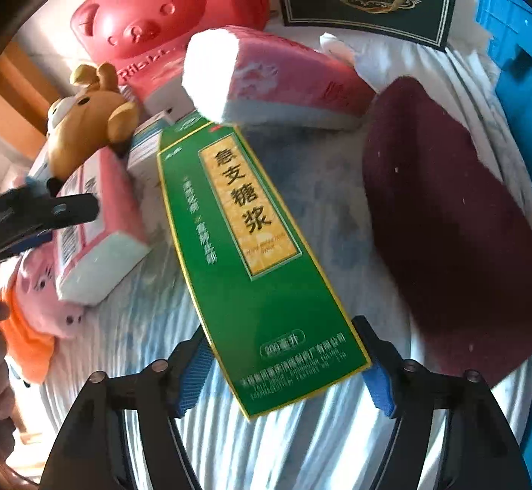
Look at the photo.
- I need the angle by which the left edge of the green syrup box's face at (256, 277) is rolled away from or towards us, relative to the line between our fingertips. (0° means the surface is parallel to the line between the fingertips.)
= 7 degrees away from us.
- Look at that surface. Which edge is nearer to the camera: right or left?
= The right edge.
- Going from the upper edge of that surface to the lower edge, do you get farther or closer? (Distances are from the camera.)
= Closer.
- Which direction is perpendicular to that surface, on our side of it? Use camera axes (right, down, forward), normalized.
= (-0.20, -0.31, -0.93)
